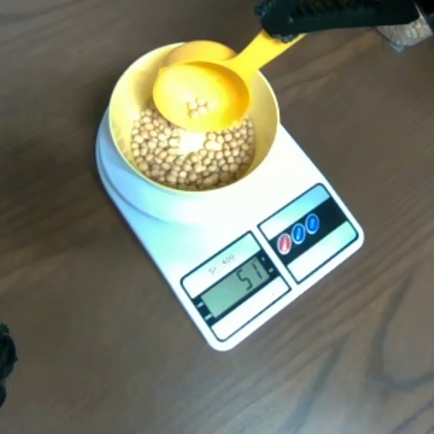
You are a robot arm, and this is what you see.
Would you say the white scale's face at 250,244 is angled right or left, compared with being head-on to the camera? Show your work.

Normal (right, down, forward): [0.14, -0.22, -0.97]
Result: right

